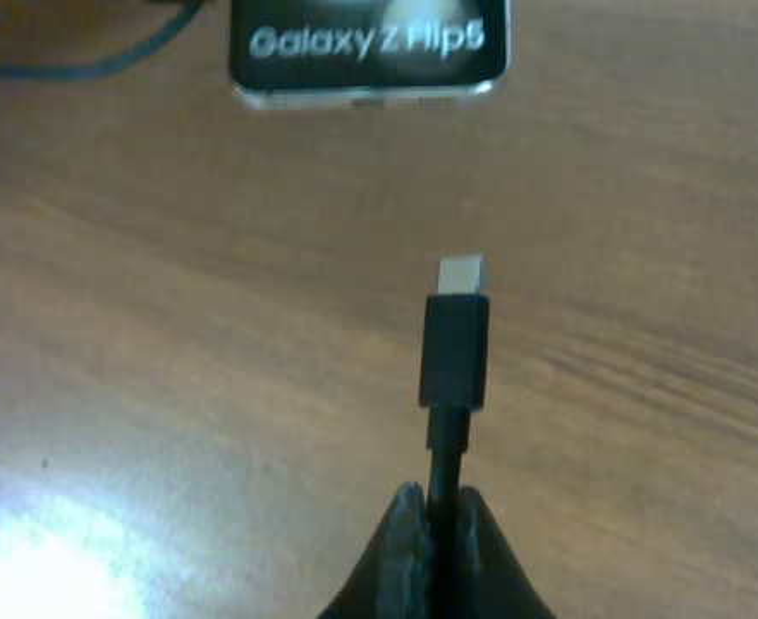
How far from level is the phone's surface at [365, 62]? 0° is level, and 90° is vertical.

18 degrees

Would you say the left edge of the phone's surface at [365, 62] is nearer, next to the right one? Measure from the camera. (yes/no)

no

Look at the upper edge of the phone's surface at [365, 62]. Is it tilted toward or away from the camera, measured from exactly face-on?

away from the camera

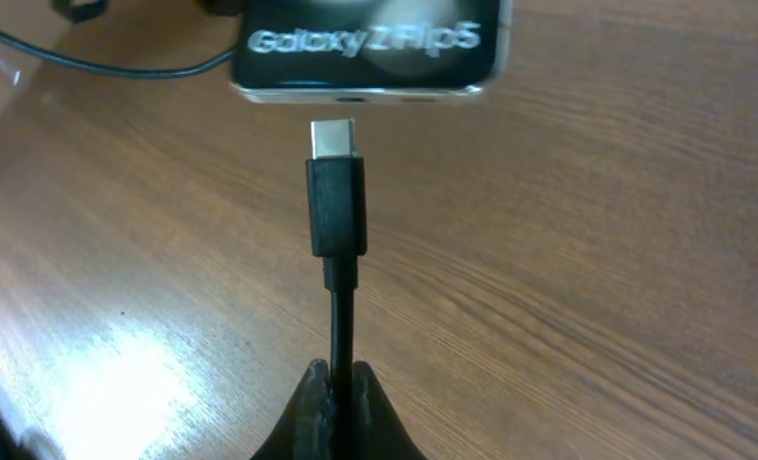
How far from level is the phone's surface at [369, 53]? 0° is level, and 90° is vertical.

14 degrees

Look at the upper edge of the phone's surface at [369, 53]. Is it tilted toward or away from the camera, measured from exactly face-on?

away from the camera

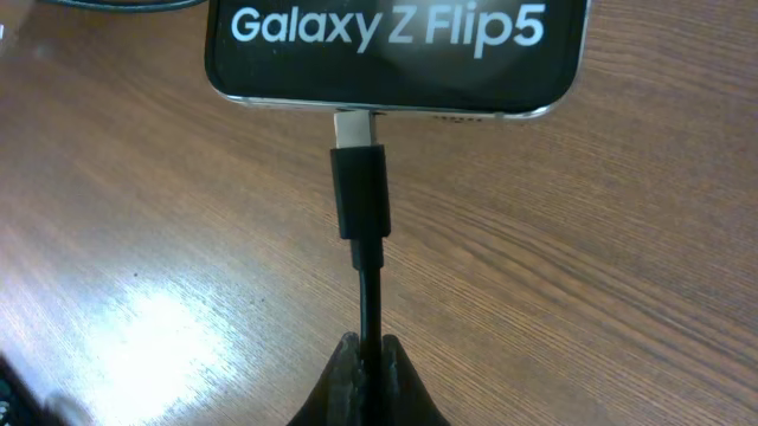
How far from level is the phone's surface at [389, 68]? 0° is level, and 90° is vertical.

19 degrees

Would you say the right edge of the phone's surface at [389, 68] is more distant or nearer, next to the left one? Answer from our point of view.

nearer

